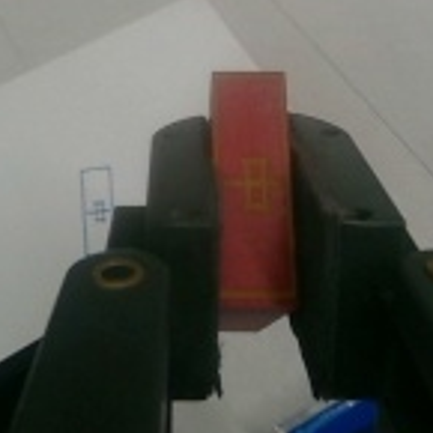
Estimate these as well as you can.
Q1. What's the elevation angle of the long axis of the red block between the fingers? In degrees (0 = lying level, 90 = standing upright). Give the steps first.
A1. Ends: upper column 248, row 71; lower column 261, row 329
Axis, lower to upper (right, down, forward): (-0.02, -0.94, 0.34)
Up: (-0.01, -0.40, -0.92)
Result: 4°

